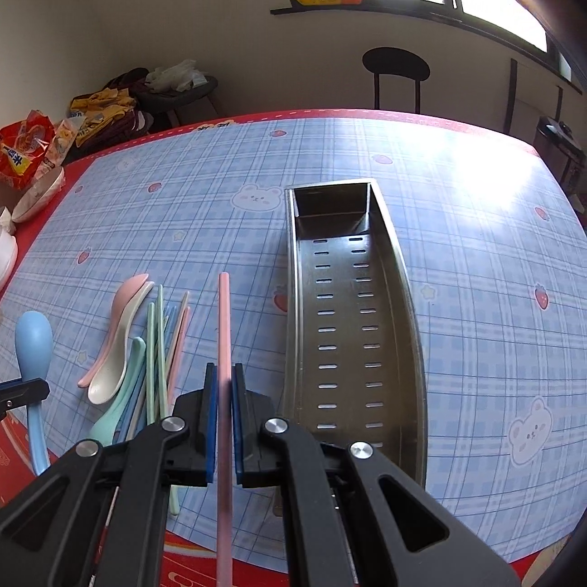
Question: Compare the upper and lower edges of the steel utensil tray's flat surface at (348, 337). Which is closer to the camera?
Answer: The lower edge

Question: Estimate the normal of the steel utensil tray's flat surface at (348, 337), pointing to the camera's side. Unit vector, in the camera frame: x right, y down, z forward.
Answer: (-0.11, -0.50, -0.86)

